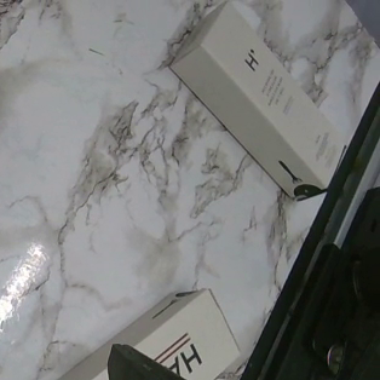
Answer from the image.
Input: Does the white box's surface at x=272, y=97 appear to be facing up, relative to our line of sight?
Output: yes
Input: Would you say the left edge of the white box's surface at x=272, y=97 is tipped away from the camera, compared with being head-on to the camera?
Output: no
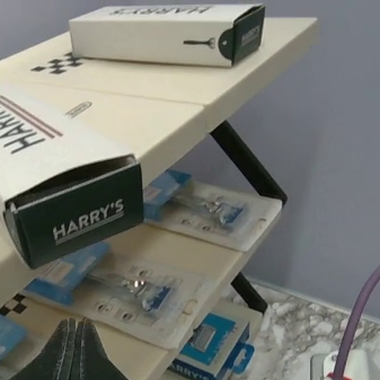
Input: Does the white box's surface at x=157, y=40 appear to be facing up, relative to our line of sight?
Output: no
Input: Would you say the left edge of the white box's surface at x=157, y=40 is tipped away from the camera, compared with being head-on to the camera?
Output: yes
